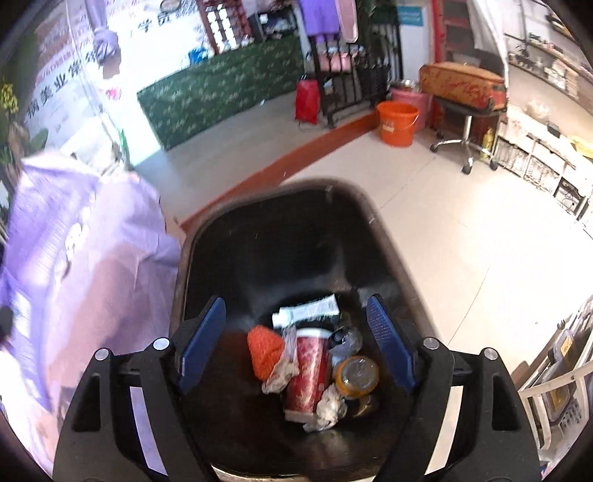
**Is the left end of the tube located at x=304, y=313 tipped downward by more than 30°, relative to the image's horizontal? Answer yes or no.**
No

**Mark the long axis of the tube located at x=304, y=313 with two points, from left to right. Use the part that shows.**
x=271, y=321 and x=337, y=304

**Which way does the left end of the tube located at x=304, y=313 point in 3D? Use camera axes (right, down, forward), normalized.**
x=-0.97, y=0.25, z=-0.01

